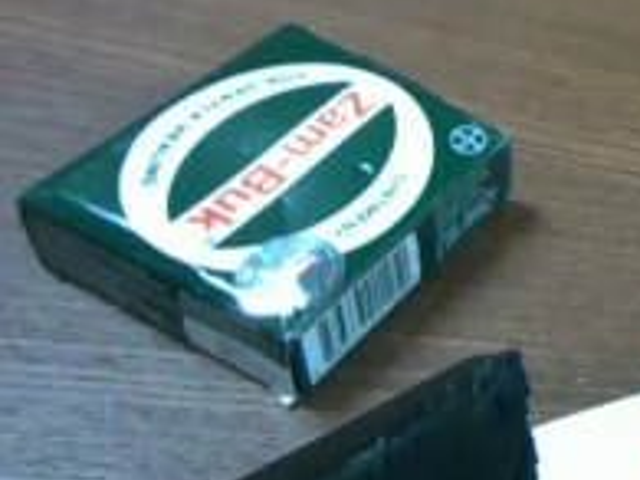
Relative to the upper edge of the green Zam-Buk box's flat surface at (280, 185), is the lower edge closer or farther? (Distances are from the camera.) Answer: Closer
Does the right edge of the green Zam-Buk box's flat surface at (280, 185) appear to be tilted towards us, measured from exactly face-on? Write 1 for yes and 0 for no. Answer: 1
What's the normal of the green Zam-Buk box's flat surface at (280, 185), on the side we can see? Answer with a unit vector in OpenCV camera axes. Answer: [-0.12, -0.56, -0.82]
